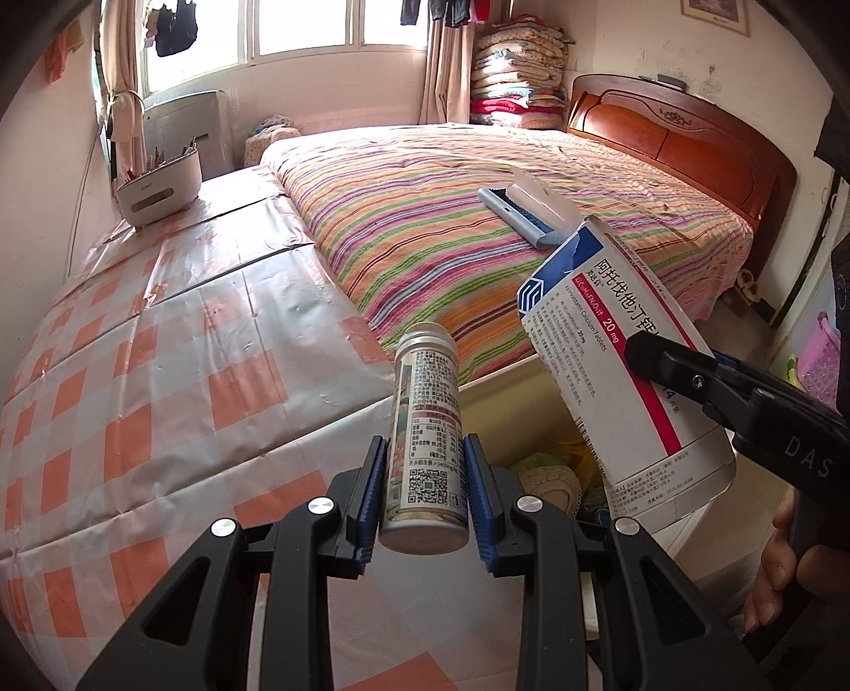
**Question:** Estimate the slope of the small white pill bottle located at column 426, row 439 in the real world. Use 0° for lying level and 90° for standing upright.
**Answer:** 9 degrees.

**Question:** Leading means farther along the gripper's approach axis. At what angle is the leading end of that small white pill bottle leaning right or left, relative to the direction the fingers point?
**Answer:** Right by 2 degrees.

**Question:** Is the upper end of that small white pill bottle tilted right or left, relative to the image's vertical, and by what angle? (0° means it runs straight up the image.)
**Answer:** Right by 2 degrees.

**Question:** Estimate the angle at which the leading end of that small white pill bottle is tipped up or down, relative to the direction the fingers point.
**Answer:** Up by 23 degrees.

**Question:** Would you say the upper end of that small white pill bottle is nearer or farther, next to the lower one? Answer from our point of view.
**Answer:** Farther.

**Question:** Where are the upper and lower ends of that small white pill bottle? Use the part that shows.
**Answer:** column 429, row 322 and column 422, row 555

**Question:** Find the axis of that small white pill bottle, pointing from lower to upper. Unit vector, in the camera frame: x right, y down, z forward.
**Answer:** [0.03, -0.58, 0.81]

